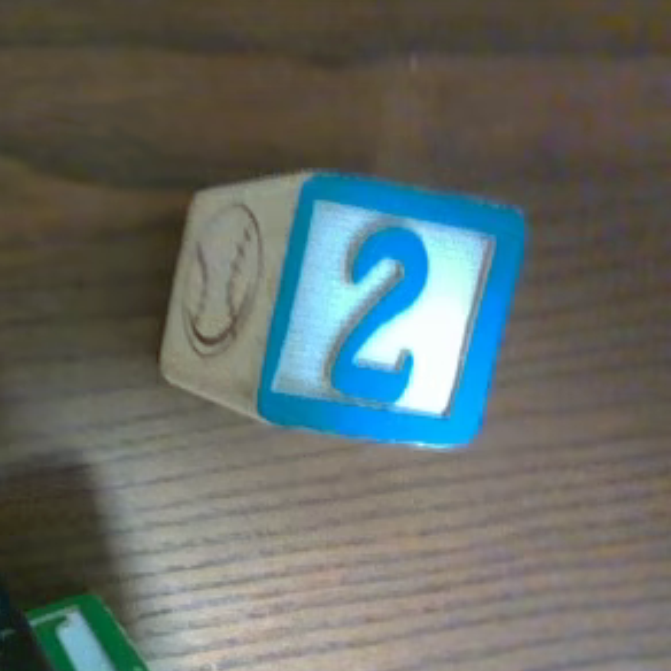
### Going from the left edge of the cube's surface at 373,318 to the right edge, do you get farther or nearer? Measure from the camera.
Farther

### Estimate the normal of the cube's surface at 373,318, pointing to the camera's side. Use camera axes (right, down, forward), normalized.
(0.54, 0.10, -0.83)

